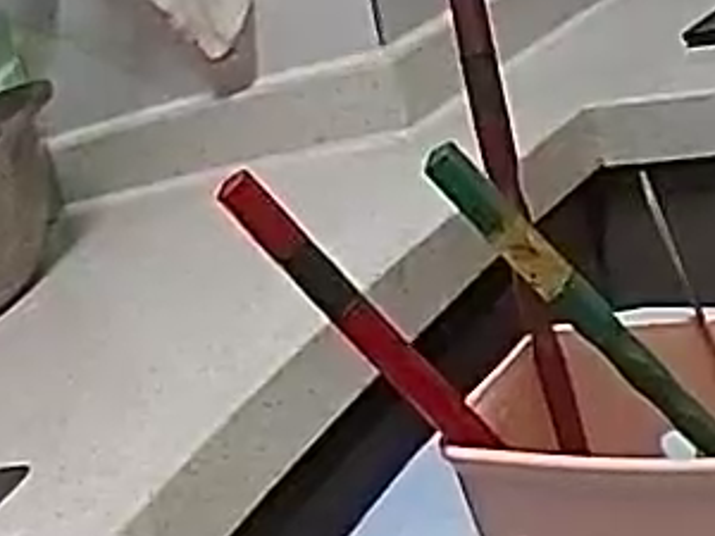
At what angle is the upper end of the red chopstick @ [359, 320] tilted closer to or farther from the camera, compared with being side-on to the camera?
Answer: 20 degrees closer
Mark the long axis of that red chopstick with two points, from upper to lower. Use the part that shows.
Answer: [225, 179] and [498, 460]
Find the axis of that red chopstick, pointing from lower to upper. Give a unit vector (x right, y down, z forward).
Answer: [-0.67, -0.67, -0.31]
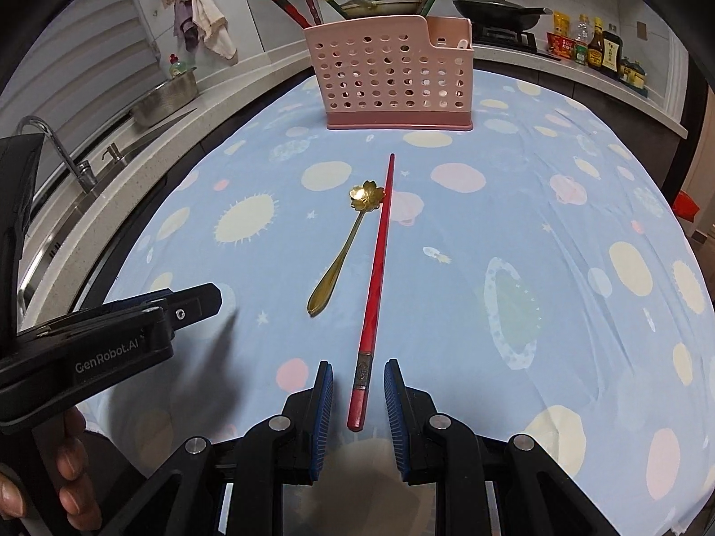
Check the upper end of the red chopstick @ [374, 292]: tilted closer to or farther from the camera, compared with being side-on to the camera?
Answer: farther
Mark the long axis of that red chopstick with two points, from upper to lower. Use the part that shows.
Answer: [392, 153] and [353, 431]
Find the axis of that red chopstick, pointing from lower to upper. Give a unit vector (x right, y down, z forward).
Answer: [0.15, -0.78, 0.61]
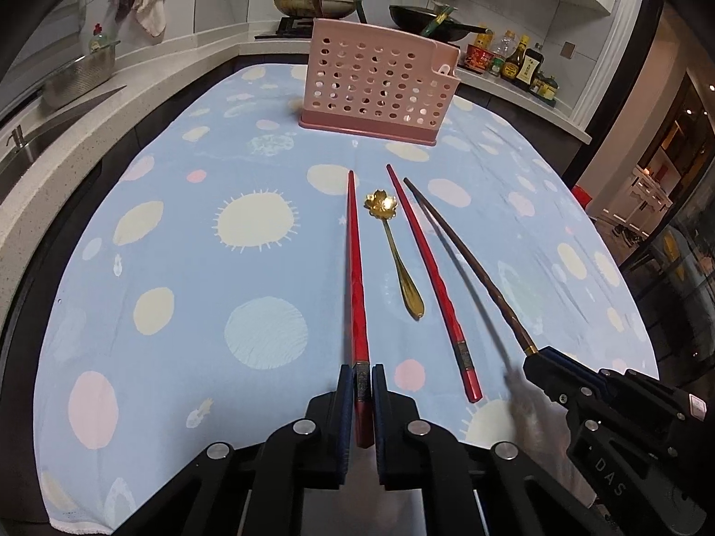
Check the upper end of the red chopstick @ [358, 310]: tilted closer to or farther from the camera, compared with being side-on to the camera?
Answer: farther
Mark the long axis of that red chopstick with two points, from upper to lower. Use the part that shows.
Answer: [350, 171] and [366, 448]
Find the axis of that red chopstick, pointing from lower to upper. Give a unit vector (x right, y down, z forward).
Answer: [-0.04, -0.68, 0.74]
